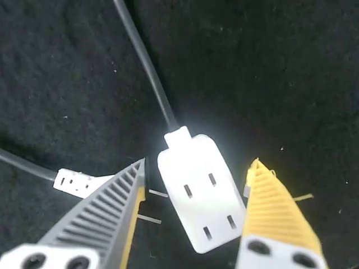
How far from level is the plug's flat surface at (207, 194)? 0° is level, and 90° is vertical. 10°
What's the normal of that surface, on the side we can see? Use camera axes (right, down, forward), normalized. (-0.02, 0.01, -1.00)
